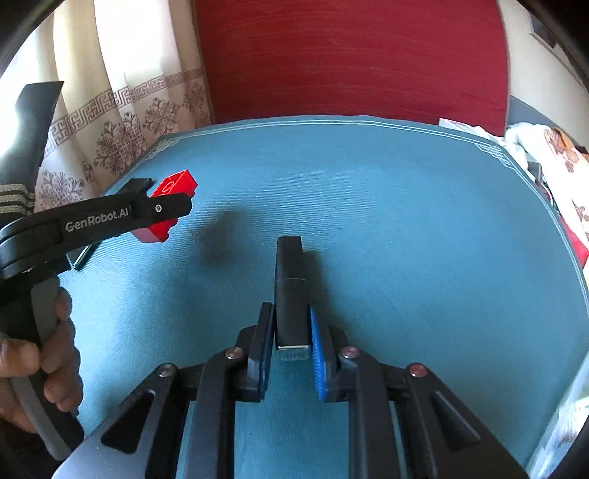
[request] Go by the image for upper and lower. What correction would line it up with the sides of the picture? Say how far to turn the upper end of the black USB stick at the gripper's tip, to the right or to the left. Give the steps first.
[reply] Ends: upper (289,236); lower (294,359)
Result: turn it 2° right
